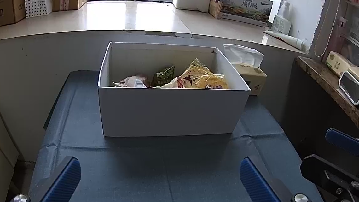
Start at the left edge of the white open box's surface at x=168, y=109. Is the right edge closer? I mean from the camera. nope
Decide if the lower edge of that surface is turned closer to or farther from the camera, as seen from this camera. farther
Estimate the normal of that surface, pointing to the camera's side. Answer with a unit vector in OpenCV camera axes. x=0.20, y=0.63, z=-0.75
